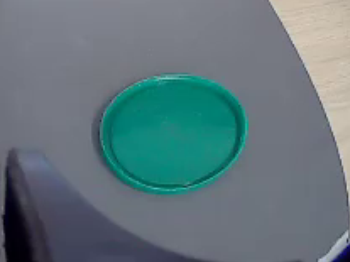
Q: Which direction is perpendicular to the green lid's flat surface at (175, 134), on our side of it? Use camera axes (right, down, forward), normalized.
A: x=0.19, y=-0.57, z=-0.80
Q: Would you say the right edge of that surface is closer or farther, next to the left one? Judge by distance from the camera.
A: Farther.
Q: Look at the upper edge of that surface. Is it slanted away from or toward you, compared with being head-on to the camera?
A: Away.
